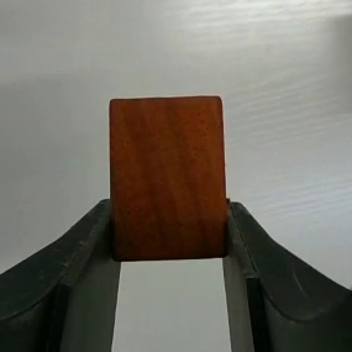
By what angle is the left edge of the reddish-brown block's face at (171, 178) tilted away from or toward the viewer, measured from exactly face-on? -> 0 deg
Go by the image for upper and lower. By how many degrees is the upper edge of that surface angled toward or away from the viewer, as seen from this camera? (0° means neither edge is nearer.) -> 2 deg toward
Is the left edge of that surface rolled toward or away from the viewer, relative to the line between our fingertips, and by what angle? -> 2 deg toward
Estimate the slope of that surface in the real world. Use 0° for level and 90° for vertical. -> 17 deg
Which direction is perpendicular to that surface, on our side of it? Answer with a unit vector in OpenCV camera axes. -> (0.00, 0.03, -1.00)
